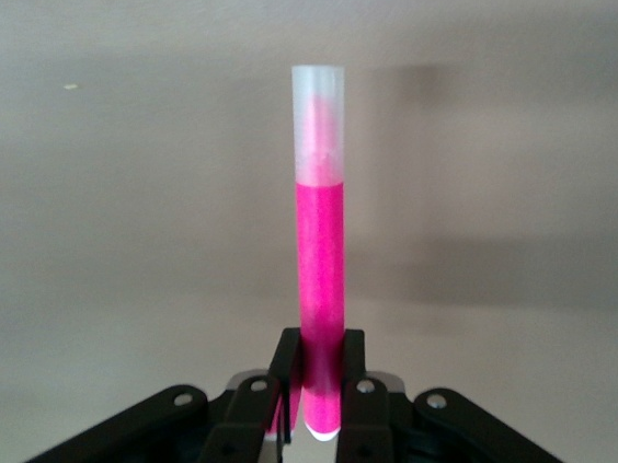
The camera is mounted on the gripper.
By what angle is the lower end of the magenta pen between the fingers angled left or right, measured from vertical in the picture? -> right by 1°
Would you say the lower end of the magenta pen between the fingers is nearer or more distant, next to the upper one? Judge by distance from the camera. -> more distant
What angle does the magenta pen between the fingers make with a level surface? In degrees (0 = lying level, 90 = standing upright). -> 11°
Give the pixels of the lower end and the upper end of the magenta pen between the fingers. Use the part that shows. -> (323, 439) and (319, 66)
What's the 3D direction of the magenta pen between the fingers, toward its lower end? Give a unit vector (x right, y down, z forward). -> (0.02, 0.96, 0.29)
